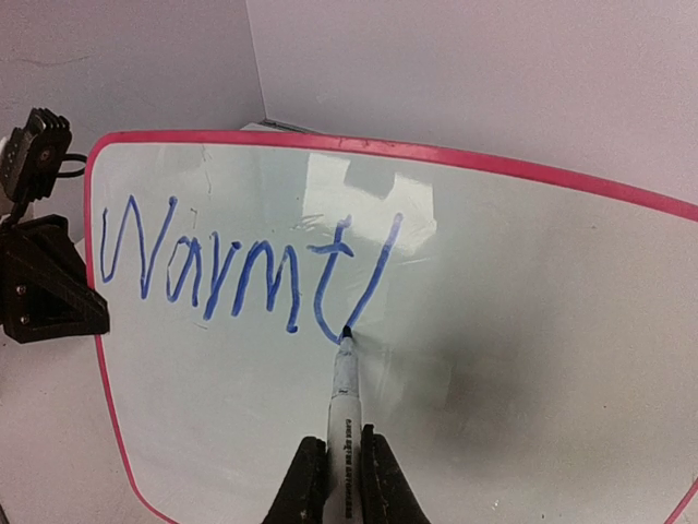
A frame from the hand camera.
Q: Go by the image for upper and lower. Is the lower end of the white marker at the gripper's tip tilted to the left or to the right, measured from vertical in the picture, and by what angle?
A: To the left by 1°.
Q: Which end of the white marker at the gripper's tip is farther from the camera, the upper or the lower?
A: The upper end.
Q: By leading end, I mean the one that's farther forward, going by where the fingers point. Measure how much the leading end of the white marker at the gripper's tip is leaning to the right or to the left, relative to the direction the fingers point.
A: To the right by 2°.
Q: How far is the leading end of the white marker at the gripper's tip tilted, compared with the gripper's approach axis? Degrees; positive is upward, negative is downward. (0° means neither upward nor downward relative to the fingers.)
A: -11
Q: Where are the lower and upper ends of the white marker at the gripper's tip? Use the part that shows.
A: (343,523) and (347,326)
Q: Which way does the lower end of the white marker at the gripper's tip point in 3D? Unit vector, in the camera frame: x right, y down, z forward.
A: x=0.00, y=0.26, z=-0.97
